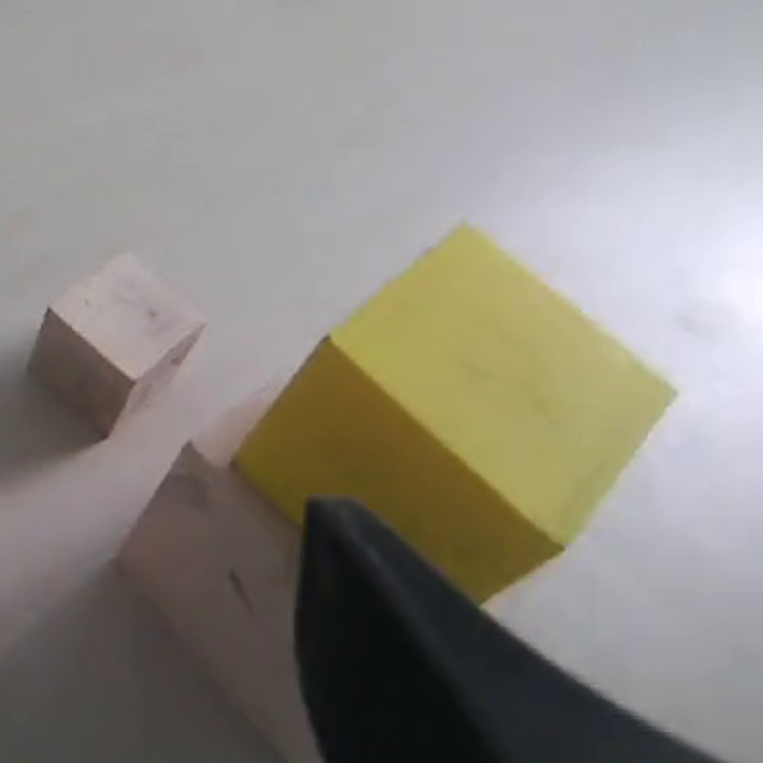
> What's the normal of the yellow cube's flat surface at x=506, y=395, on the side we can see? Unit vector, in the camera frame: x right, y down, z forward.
[0.43, -0.53, -0.73]
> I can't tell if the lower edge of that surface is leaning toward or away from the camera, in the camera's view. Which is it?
Toward
